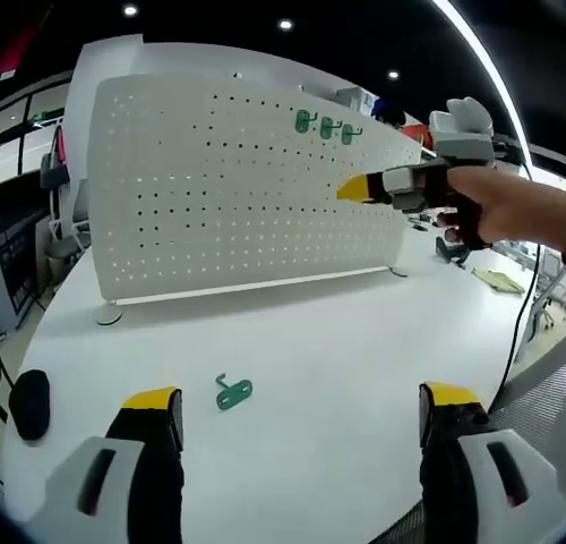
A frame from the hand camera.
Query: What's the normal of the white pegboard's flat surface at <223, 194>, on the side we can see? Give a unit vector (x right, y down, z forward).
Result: (0.44, 0.41, -0.80)
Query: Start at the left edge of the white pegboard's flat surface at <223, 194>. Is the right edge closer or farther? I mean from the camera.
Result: farther
